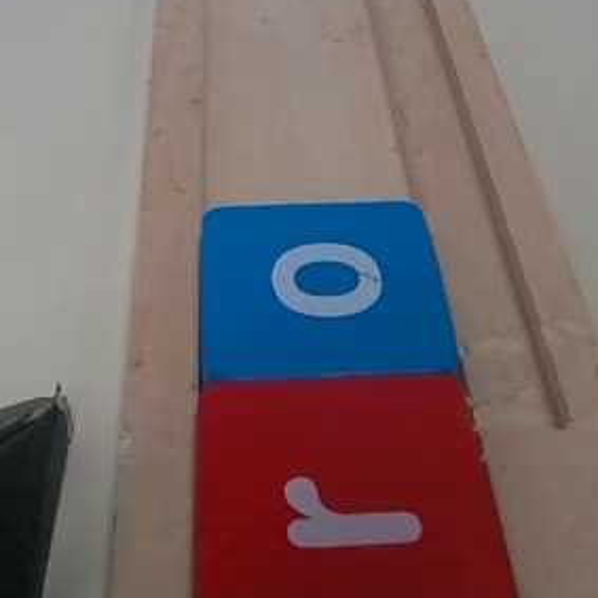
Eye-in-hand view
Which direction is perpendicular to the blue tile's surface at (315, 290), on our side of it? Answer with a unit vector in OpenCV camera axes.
(0.01, -0.67, -0.74)
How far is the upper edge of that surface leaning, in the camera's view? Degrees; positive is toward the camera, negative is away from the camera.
-43
